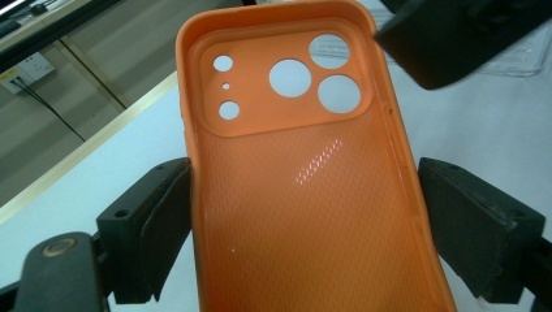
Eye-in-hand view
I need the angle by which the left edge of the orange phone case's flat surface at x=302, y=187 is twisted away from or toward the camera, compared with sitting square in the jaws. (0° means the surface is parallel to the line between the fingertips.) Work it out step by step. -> Normal (right, down, forward): (0.01, -0.26, -0.97)
Line between the fingertips: (1.00, 0.00, 0.00)
Result: 0°
